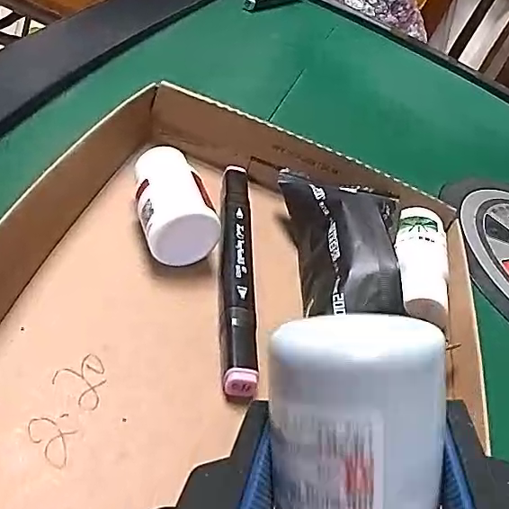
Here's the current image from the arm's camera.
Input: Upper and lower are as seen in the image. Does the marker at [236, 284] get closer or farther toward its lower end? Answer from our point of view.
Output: closer
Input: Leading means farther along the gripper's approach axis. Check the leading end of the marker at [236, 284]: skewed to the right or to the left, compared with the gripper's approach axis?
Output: to the left
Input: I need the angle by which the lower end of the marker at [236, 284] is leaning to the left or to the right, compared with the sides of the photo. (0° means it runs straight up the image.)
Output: 1 degree to the right
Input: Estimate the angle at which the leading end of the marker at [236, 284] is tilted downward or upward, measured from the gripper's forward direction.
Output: 33 degrees upward
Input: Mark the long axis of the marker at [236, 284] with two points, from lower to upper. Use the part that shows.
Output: [240, 402] and [235, 166]
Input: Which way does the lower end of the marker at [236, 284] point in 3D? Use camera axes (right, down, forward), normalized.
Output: [0.03, 0.72, -0.70]
